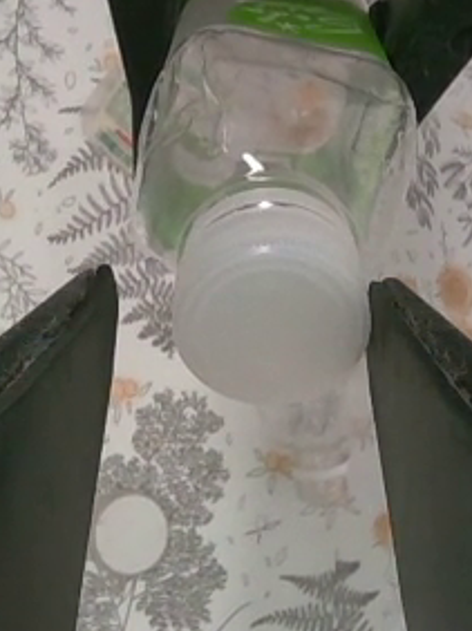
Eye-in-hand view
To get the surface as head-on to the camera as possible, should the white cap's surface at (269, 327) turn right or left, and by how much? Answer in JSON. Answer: {"turn": "left", "degrees": 2}
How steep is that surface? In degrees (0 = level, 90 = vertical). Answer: 50°.
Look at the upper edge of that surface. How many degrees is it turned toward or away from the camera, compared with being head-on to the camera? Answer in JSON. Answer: {"direction": "toward", "degrees": 38}
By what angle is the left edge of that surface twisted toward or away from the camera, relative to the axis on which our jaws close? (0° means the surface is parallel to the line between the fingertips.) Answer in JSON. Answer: {"direction": "toward", "degrees": 1}
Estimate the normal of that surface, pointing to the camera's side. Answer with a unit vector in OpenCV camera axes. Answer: x=-0.01, y=0.60, z=-0.80
